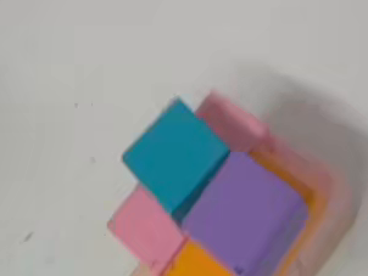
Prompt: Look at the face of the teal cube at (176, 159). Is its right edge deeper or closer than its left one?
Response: Closer.

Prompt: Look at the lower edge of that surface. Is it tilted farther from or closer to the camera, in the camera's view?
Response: Closer to the camera.

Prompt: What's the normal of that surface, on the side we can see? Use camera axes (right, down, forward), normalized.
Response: (-0.22, -0.52, -0.82)

